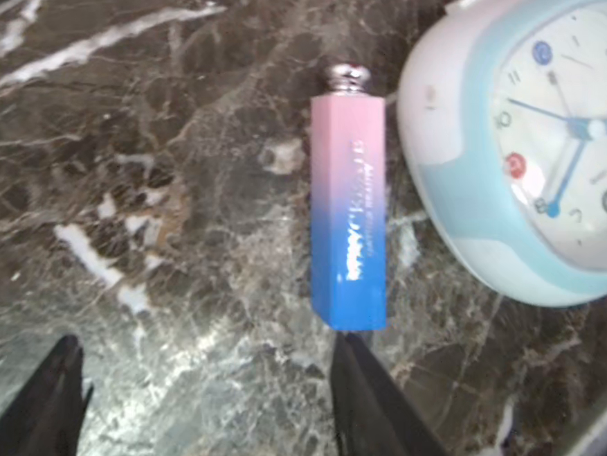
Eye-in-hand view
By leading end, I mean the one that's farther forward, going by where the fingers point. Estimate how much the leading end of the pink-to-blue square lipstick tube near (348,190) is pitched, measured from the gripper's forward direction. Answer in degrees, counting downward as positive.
-55

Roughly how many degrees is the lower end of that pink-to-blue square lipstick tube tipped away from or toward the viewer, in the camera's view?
6 degrees away from the viewer

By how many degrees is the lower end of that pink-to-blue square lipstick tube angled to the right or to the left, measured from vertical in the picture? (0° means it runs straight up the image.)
1 degree to the right

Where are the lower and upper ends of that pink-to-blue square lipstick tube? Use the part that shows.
(350,332) and (347,64)

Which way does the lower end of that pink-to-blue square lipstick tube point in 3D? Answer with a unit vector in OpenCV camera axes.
(-0.03, 0.99, 0.16)

